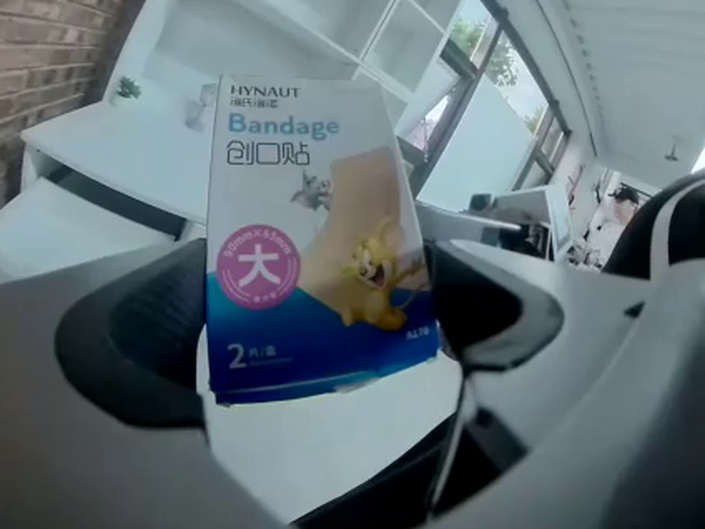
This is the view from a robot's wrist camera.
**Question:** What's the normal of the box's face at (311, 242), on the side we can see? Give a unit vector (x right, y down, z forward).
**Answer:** (0.23, 0.06, -0.97)

